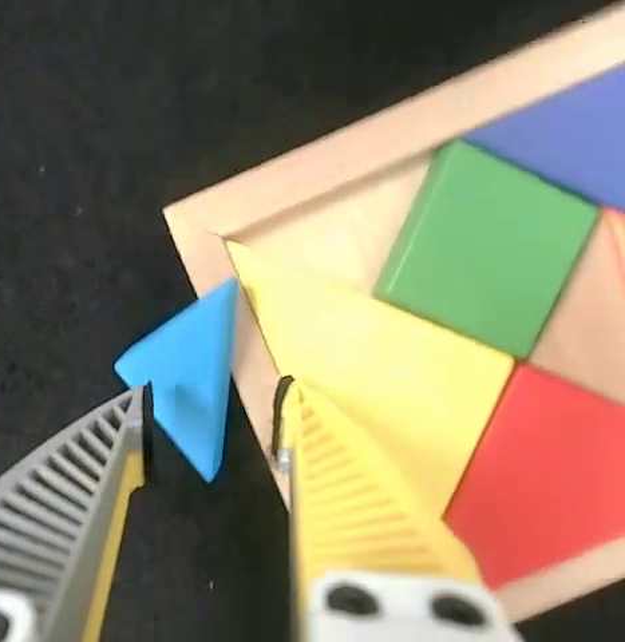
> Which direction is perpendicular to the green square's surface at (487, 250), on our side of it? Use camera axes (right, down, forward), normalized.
x=0.23, y=0.19, z=-0.95
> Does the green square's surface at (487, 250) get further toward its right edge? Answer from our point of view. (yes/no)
yes
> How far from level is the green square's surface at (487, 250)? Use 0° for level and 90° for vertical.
2°
